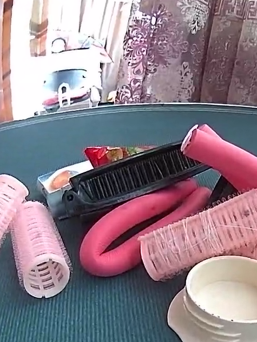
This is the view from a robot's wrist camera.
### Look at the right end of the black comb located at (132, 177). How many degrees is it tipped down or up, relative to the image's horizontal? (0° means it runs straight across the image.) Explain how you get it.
Ends: right (204, 152); left (62, 207)
Result: up by 21 deg

